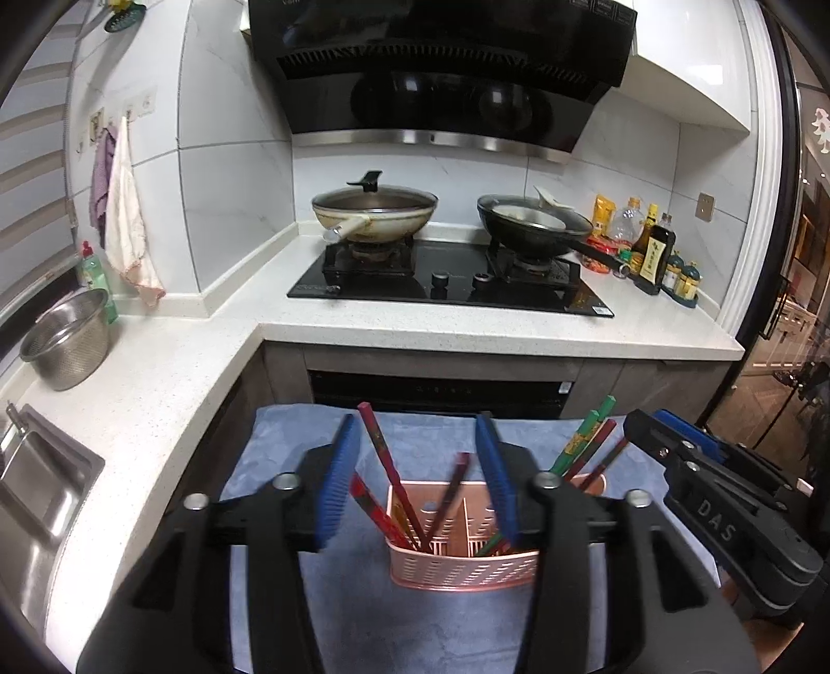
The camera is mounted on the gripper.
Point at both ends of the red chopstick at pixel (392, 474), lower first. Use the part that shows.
(425, 544) and (362, 402)
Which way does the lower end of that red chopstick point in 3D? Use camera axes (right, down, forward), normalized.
(0.28, 0.93, 0.25)
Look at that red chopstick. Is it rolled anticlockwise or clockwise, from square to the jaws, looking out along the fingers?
Anticlockwise
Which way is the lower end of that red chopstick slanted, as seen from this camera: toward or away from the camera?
Away
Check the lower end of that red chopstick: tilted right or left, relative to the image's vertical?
Right
